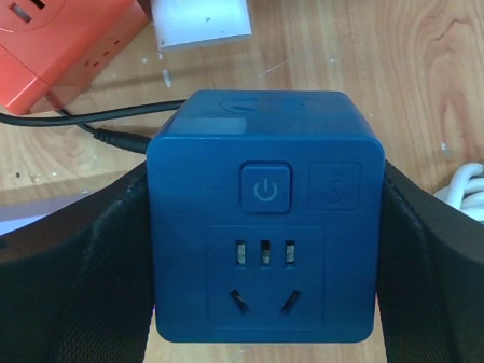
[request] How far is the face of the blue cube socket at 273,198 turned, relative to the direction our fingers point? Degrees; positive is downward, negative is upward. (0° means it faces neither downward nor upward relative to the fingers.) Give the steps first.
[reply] Normal (right, down, forward): x=-0.08, y=0.35, z=-0.93
Fingers: x=0.06, y=-0.86, z=0.51
Result: -39
